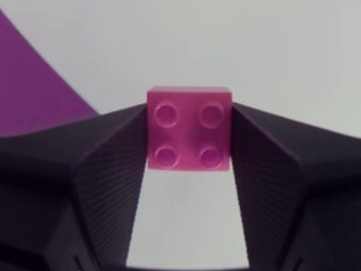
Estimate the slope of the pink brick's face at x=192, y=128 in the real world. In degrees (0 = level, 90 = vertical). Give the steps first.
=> Normal (right, down, forward): (-0.06, 0.33, -0.94)
Up: (-0.04, 0.05, -1.00)
Result: 17°
